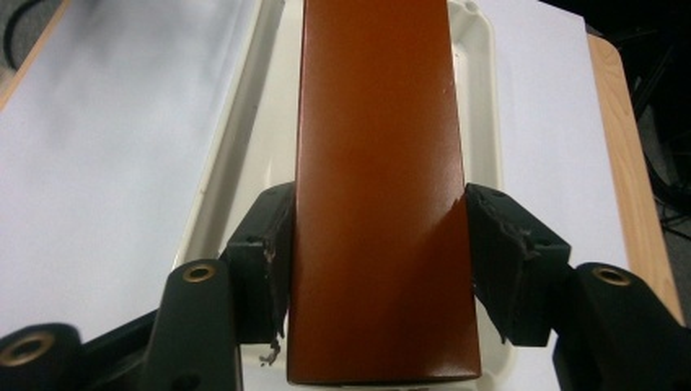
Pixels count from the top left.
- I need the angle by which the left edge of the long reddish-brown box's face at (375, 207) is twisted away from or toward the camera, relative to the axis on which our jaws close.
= Toward the camera by 3 degrees
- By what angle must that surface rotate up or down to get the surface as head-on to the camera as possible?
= Turn it down by 12 degrees
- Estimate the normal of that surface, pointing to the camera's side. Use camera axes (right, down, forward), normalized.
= [0.06, -0.25, -0.97]
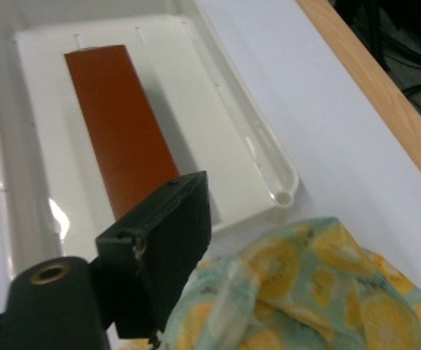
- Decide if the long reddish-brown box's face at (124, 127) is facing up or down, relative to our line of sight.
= Up
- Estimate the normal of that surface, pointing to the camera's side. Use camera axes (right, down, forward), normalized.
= [-0.06, -0.49, -0.87]
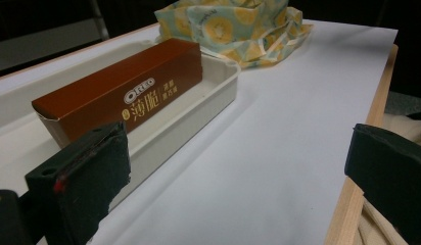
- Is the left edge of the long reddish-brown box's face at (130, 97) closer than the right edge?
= Yes
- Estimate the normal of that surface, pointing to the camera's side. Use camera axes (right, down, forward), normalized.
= [0.81, 0.34, -0.47]
